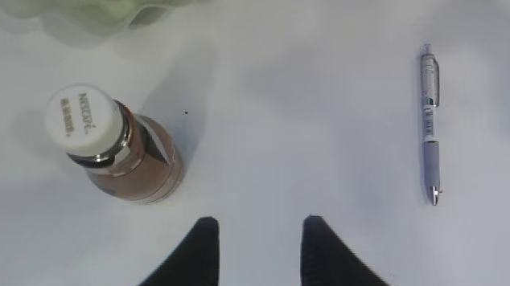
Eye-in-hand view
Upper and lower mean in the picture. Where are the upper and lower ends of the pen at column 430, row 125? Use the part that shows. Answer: column 429, row 44 and column 432, row 205
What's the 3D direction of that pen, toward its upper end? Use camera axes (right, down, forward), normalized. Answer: [0.08, -0.97, 0.21]
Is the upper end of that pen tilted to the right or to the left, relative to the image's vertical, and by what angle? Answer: 1° to the left
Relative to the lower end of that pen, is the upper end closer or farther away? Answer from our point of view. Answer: Farther away
